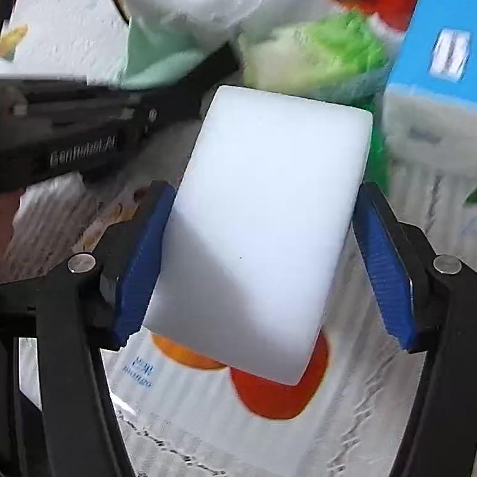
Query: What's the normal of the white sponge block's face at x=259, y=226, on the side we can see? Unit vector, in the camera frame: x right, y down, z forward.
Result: [-0.20, -0.09, -0.98]
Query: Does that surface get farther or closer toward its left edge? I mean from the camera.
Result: farther
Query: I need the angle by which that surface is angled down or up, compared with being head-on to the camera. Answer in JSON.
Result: {"direction": "up", "degrees": 7}
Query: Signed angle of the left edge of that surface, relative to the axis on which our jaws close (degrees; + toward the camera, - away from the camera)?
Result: -8
